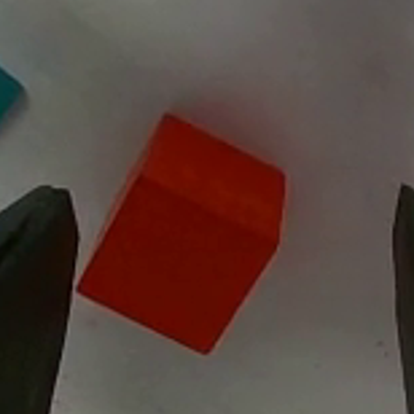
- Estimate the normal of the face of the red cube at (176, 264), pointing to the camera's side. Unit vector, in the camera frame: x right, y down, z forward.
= x=-0.10, y=0.46, z=-0.88
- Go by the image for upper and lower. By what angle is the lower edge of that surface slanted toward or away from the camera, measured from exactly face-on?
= Away by 31 degrees.
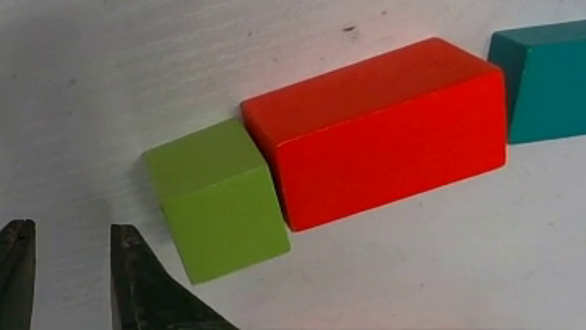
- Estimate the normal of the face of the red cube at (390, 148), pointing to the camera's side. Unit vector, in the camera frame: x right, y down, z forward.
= x=0.34, y=0.43, z=-0.84
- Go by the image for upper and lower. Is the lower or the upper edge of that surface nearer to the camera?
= Upper.
